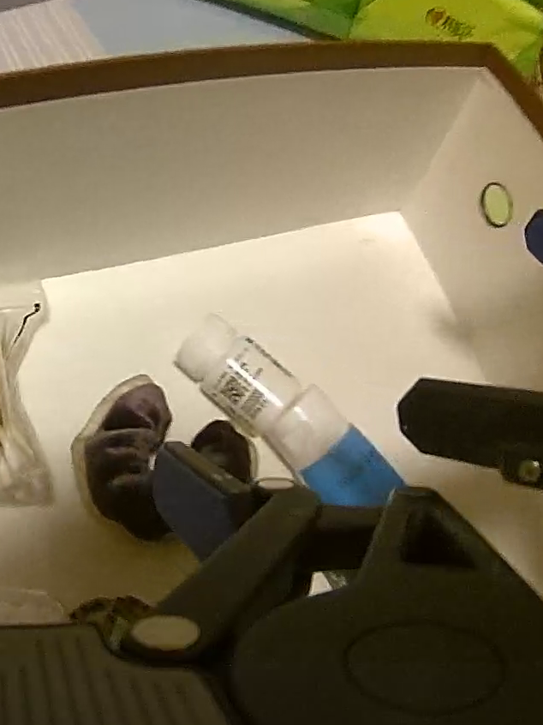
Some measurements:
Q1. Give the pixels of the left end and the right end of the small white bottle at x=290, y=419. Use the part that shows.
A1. x=188, y=336 and x=387, y=504

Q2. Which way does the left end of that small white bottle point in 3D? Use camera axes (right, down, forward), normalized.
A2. (-0.79, -0.62, 0.04)

